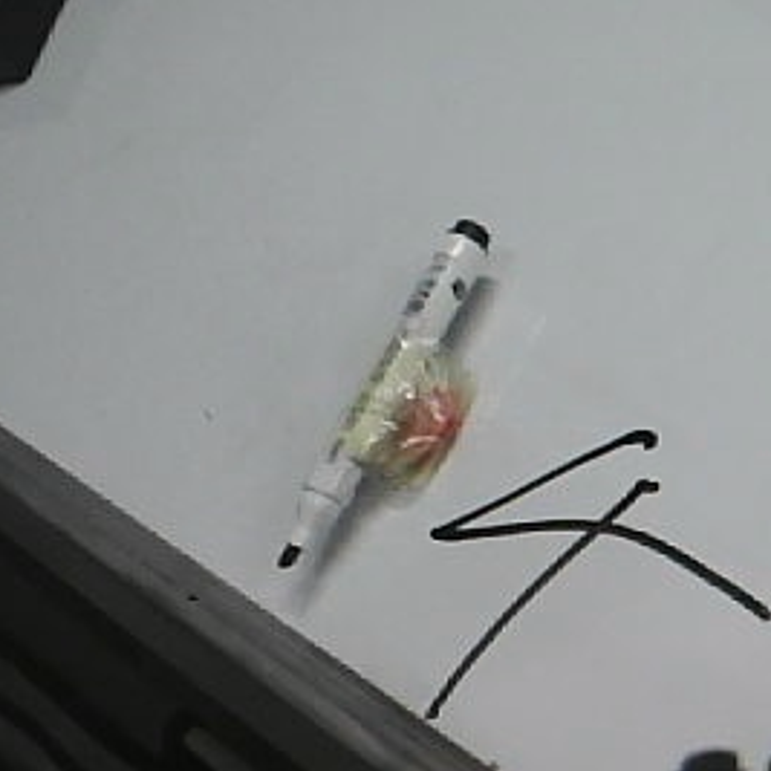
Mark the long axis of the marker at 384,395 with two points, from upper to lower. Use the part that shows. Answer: 480,225 and 285,569
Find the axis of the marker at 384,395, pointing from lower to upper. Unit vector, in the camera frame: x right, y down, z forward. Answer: [0.48, -0.86, 0.16]
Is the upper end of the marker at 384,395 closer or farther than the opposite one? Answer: farther
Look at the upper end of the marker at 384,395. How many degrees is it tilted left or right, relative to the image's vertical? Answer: 30 degrees right
